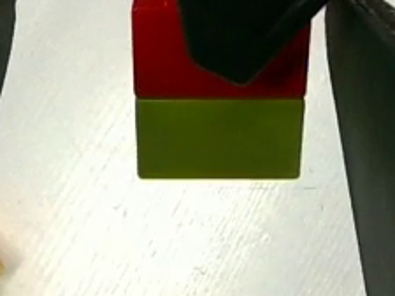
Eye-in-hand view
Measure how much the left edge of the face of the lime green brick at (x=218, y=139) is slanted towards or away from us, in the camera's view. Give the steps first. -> Normal (right, down, forward): [-0.03, 0.65, -0.76]
Result: 0°
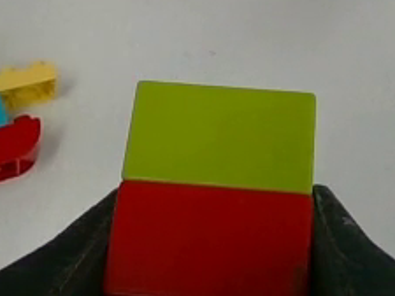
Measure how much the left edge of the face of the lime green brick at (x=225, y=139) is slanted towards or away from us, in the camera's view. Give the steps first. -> Normal (right, down, forward): [-0.04, -0.43, -0.90]
Result: 0°
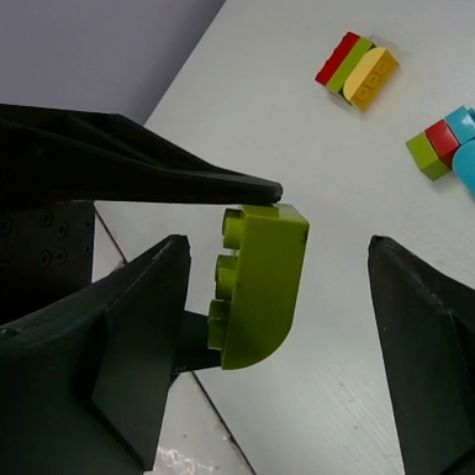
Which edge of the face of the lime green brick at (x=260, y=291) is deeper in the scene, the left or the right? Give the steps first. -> Normal (right, down, forward): [0.14, 0.26, -0.96]
Result: right
